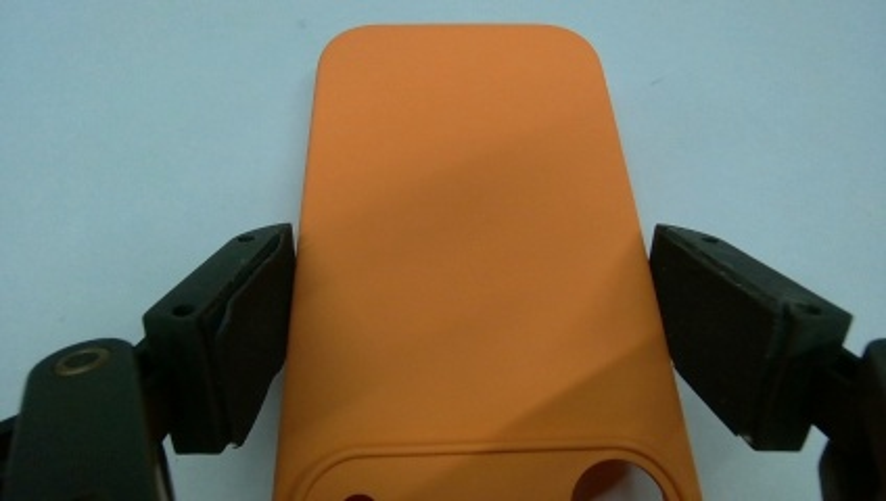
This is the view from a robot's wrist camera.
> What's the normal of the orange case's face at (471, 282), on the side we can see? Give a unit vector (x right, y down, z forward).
[0.02, -0.39, -0.92]
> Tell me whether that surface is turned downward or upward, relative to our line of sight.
Upward.
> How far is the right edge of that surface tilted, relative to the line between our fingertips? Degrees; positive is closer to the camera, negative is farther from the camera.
-1
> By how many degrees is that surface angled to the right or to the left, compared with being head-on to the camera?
5 degrees to the right.
